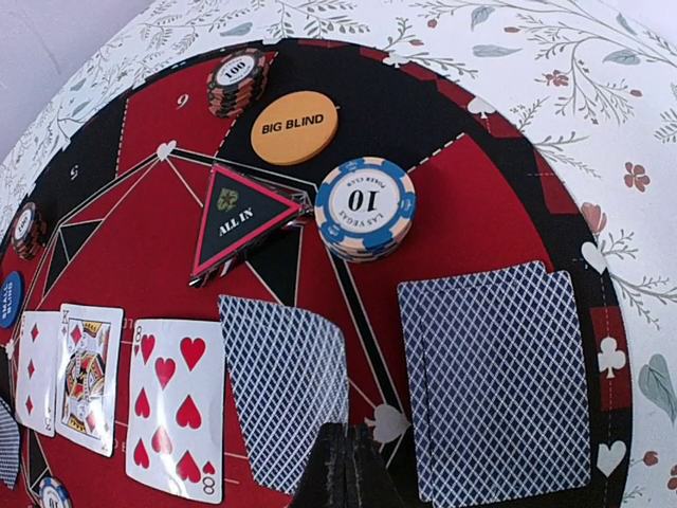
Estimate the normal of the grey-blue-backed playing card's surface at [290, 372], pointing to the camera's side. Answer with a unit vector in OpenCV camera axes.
[0.04, -0.38, -0.92]
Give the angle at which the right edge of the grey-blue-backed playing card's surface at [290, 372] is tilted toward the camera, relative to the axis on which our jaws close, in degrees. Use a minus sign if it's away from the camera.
-3
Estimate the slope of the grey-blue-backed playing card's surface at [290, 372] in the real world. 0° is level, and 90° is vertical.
16°.
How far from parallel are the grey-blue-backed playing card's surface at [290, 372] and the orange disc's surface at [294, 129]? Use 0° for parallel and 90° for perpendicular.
17°.
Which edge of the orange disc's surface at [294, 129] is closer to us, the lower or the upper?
Lower.
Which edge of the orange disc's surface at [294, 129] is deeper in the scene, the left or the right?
Left.
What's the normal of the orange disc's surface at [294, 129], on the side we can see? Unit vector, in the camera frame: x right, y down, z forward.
[-0.24, -0.30, -0.92]
